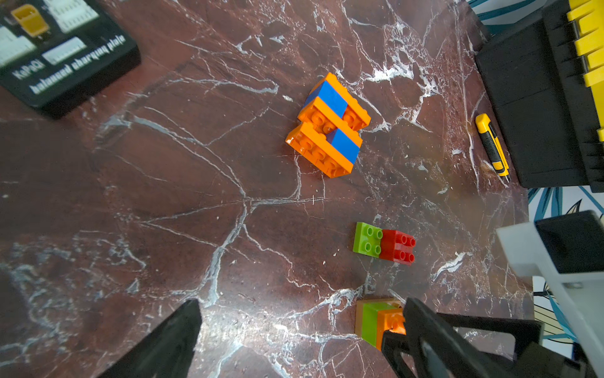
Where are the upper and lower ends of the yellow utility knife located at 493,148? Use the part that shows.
479,114 and 507,182
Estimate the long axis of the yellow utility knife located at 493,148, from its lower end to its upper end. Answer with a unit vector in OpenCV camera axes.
(-0.59, -0.76, -0.27)
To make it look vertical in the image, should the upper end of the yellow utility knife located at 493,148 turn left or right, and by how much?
turn it 22 degrees right
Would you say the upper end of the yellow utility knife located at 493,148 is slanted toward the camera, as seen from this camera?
yes
